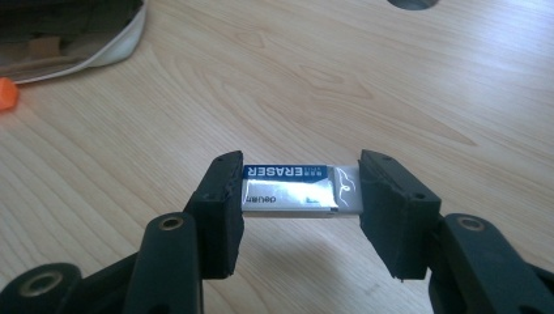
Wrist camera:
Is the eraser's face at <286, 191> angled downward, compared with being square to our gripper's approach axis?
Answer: No
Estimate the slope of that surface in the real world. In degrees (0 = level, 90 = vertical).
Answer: 6 degrees
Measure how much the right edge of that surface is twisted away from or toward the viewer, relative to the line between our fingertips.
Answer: 2 degrees toward
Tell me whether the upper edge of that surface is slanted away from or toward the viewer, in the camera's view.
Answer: Away
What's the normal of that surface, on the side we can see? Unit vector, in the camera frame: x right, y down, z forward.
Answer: x=-0.02, y=-0.40, z=-0.92
